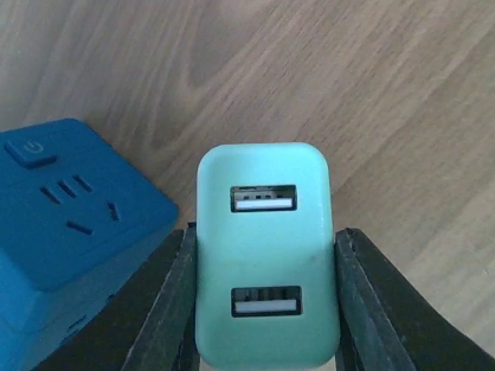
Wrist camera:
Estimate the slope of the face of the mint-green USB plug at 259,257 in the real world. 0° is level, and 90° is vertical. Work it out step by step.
Normal (right, down, forward): (-0.06, -0.13, -0.99)
Up: (-0.46, 0.29, -0.84)
Result: 35 deg.
